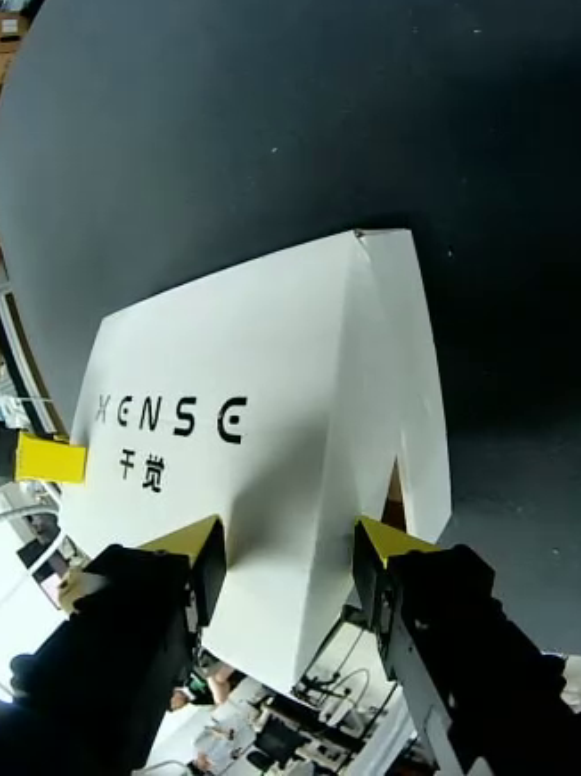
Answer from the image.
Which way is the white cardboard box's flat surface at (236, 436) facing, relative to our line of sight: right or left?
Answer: left
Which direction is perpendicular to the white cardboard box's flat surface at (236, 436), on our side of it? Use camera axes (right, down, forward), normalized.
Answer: (-0.63, -0.17, -0.76)
